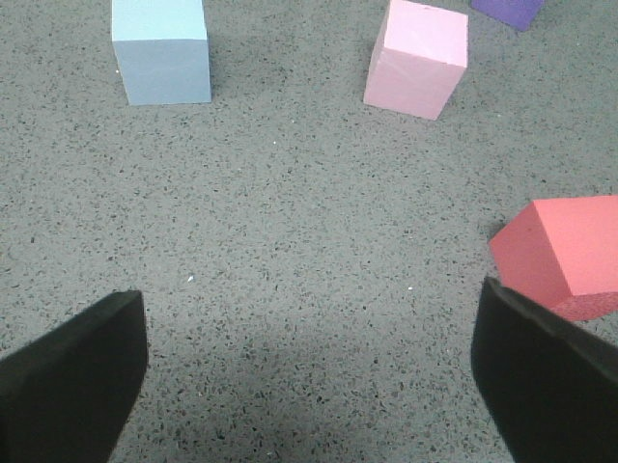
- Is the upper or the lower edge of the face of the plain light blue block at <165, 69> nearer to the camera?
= upper
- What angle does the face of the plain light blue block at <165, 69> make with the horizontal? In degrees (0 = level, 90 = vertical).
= 90 degrees
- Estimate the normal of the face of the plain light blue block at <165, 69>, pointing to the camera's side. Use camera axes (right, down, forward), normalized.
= (0.20, 0.88, -0.43)
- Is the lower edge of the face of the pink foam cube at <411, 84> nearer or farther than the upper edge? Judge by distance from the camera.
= farther
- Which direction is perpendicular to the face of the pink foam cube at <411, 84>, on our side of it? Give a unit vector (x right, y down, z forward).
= (-0.21, 0.85, -0.48)
